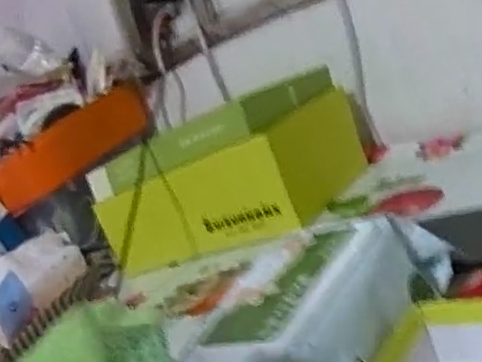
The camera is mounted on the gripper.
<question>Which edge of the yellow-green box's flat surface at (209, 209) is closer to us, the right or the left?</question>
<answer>The right edge</answer>
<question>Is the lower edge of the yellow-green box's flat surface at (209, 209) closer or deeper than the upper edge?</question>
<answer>Deeper</answer>
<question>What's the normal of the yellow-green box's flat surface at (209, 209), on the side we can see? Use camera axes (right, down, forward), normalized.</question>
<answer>[-0.53, 0.42, -0.74]</answer>
